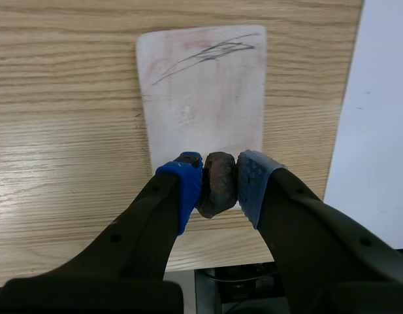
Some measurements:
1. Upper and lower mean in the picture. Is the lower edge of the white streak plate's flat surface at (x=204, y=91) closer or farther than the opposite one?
Farther.
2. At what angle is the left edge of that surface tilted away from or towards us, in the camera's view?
9 degrees towards.
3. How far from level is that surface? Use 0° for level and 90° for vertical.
1 degree.
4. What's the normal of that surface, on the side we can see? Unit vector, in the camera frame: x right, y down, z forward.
(0.14, 0.40, -0.91)
